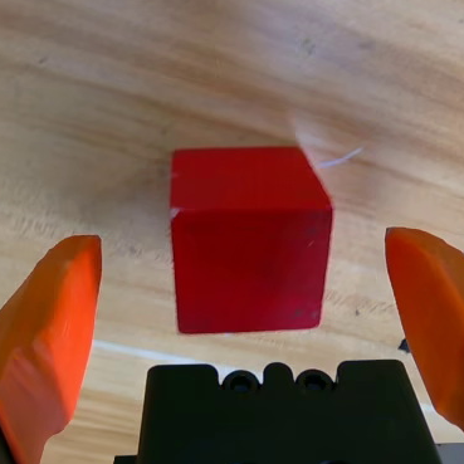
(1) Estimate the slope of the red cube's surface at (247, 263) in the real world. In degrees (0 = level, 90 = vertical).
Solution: 1 degree
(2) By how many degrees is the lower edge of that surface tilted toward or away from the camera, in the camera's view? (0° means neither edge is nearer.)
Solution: 34 degrees away from the camera
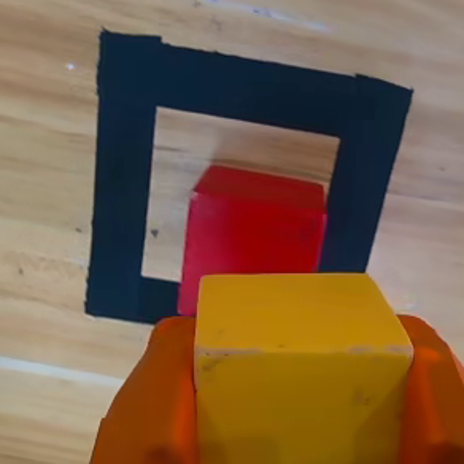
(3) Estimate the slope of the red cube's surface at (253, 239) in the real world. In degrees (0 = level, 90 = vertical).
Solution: 0 degrees
